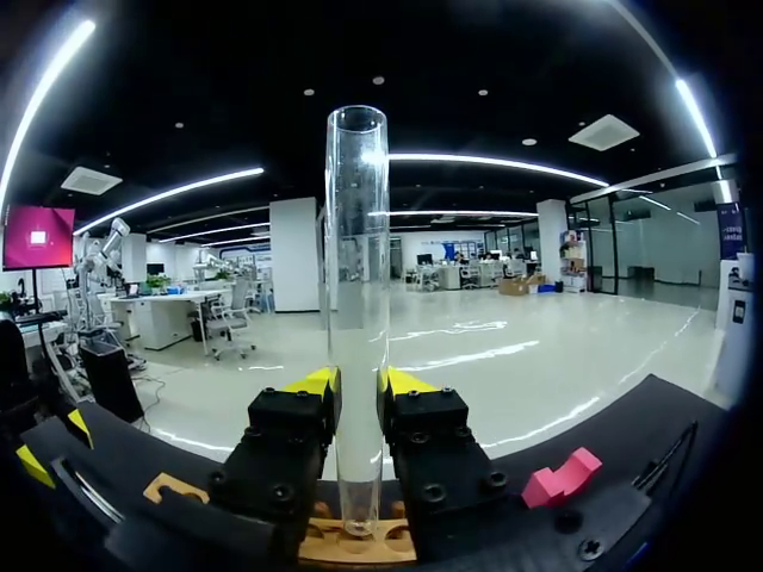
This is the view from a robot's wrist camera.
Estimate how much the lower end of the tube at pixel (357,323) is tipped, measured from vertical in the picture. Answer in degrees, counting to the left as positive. -1
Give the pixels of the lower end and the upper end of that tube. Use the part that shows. (362,535) and (357,106)
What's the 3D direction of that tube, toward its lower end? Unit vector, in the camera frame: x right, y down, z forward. (0.00, 1.00, 0.06)
